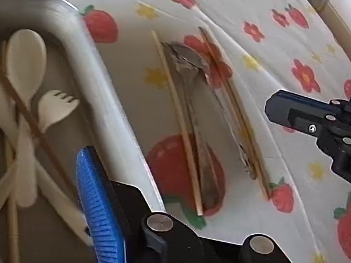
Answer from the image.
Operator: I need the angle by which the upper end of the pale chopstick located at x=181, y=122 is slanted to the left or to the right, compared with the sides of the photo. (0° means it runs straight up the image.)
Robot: 15 degrees left
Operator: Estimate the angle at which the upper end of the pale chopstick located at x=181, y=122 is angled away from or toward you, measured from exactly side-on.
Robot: 27 degrees away
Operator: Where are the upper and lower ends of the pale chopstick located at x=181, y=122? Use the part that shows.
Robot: x=153, y=30 and x=202, y=215
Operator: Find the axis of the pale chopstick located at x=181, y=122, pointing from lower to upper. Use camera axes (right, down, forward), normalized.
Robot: x=-0.24, y=-0.88, z=0.41
